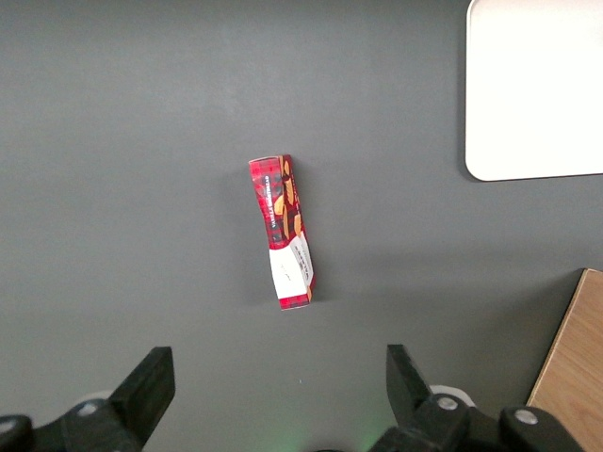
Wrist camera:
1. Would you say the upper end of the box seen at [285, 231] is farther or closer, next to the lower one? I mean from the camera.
closer
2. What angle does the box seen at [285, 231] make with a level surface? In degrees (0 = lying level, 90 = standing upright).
0°
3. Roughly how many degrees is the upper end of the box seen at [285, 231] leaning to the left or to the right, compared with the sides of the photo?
left by 10°
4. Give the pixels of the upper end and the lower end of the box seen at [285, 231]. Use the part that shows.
[271, 156] and [299, 307]
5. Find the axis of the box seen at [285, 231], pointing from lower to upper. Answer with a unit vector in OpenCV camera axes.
[-0.17, -0.97, -0.19]
